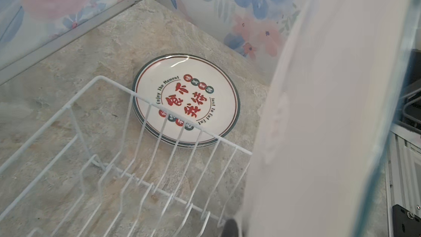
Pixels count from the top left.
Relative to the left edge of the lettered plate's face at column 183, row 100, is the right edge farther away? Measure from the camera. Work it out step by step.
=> Normal (right, down, forward): [0.24, -0.50, -0.83]
Result: Yes.
